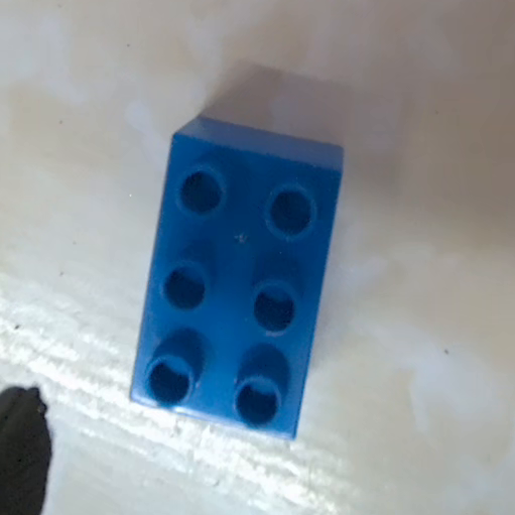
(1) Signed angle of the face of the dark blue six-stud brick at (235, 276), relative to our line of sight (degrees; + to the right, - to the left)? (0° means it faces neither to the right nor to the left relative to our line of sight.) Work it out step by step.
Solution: Normal (right, down, forward): [-0.16, 0.31, -0.94]
Result: -12
